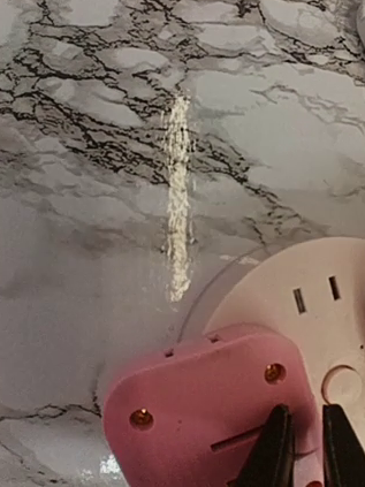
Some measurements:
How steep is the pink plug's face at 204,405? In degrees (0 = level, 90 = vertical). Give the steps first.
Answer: Normal (right, down, forward): (0.14, -0.05, -0.99)
Up: (0.15, -0.02, -0.99)
Result: 2 degrees
